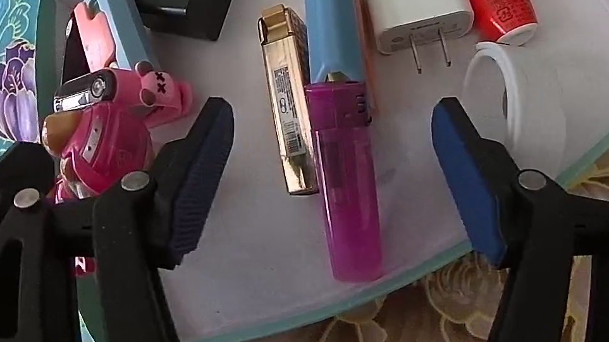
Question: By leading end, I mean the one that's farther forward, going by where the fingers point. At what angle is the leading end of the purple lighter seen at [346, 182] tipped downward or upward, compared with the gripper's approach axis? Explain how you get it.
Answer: Ends: upper [332, 81]; lower [361, 282]
Axis, lower to upper (right, down, forward): (-0.15, -0.91, -0.38)
Fingers: (0.06, -0.63, 0.77)
Result: 74° upward

